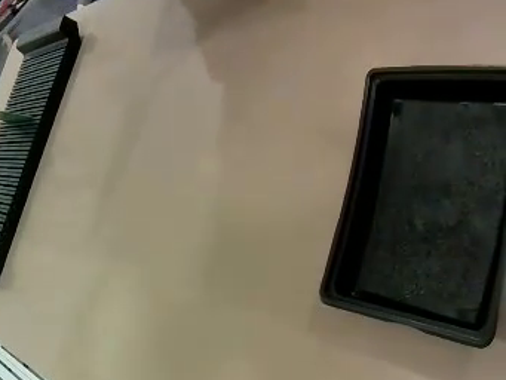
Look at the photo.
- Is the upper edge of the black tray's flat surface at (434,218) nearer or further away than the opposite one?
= Further away
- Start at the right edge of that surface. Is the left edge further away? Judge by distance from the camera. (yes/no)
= Yes
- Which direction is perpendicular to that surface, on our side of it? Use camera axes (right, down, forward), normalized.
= [-0.59, -0.36, -0.72]
